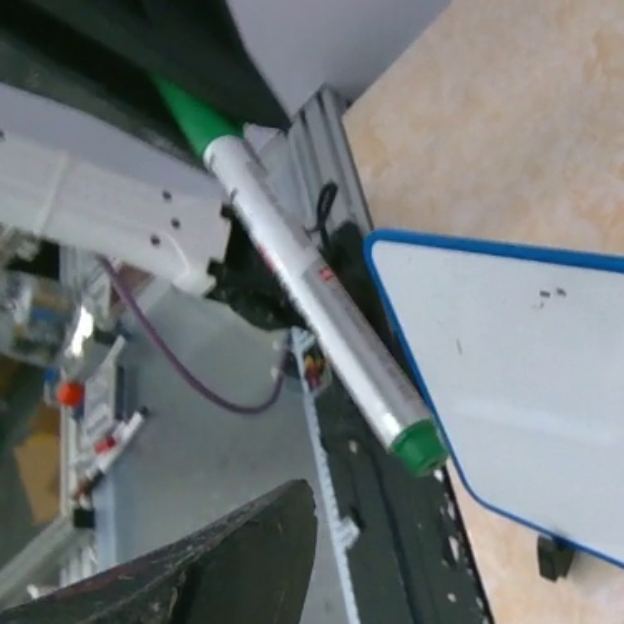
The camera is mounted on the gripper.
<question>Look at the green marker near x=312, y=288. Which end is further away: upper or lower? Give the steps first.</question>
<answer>Ends: lower x=433, y=470; upper x=170, y=73
Axis, upper to lower (right, down, forward): (0.42, 0.68, -0.59)
Result: Upper.</answer>
